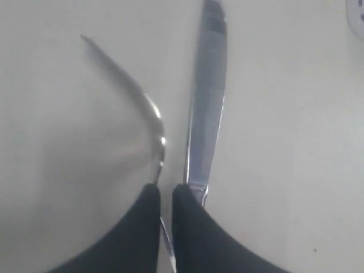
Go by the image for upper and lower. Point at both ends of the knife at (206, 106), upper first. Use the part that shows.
(218, 0) and (194, 204)
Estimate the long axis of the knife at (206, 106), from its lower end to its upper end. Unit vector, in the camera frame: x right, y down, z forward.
x=0.12, y=-0.99, z=0.06
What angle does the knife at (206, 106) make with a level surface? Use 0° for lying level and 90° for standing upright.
1 degree
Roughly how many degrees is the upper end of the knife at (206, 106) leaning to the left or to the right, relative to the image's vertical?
7 degrees to the right
